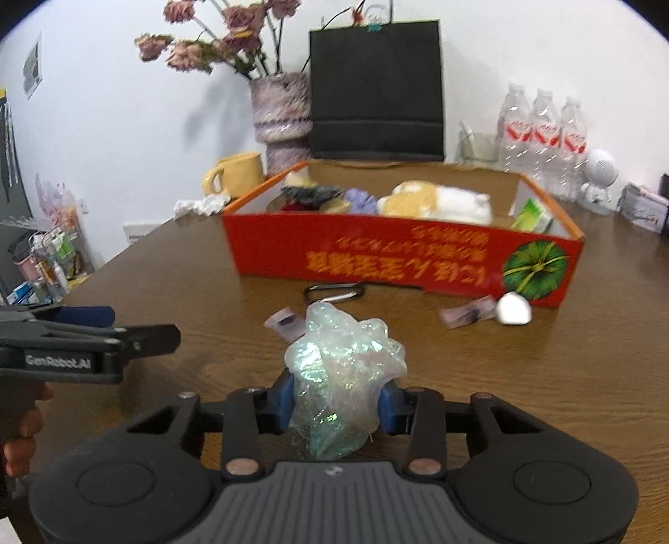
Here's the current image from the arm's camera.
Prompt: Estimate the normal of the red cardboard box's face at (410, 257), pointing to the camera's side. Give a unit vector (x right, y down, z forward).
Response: x=-0.29, y=0.55, z=-0.78

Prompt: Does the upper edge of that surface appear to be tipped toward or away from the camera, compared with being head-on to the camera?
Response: Toward the camera

